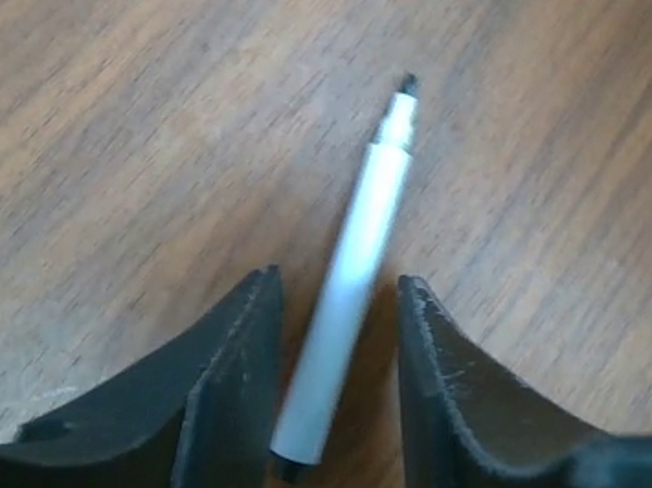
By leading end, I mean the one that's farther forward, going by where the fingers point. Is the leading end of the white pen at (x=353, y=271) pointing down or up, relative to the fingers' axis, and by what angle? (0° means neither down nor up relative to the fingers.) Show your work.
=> Ends: upper (x=415, y=76); lower (x=285, y=479)
Axis, lower to upper (right, down, forward): [0.31, -0.95, 0.02]
Fingers: [0.04, -0.81, 0.59]
Result: 34 degrees up
